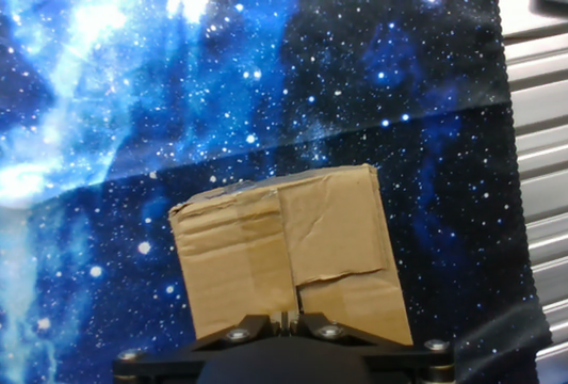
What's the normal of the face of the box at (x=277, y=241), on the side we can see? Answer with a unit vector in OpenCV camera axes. [0.10, 0.01, -0.99]
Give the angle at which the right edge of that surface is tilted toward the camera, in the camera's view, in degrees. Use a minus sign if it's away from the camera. -5
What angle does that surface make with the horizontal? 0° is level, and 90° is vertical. 4 deg
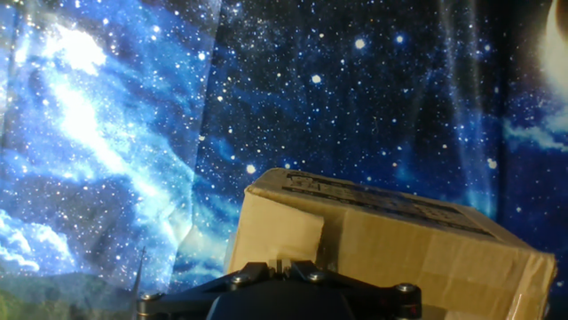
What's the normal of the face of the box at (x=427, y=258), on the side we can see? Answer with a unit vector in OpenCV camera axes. [-0.11, 0.22, -0.97]
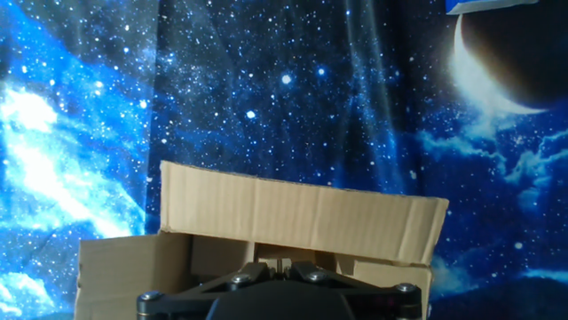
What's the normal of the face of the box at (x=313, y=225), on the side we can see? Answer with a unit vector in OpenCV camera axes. [-0.10, 0.44, -0.89]
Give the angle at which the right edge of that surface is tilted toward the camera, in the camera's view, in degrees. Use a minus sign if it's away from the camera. 2
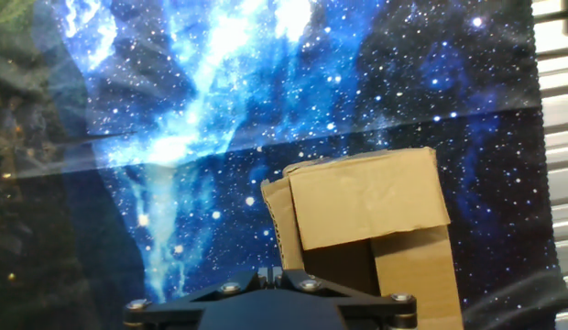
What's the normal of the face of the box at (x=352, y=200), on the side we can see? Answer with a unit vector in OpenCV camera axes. [-0.07, -0.21, -0.98]
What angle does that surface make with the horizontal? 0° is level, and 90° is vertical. 15 deg
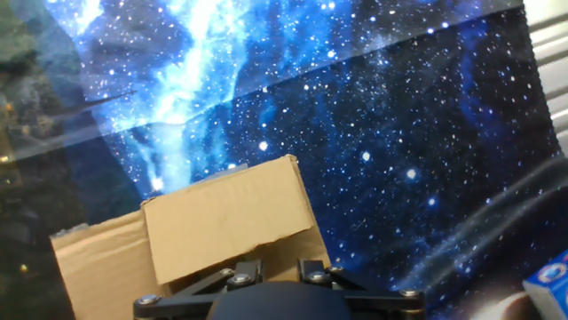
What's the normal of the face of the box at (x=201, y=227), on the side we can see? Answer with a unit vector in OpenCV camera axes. [-0.11, -0.48, -0.87]
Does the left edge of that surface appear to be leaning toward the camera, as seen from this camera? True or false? false
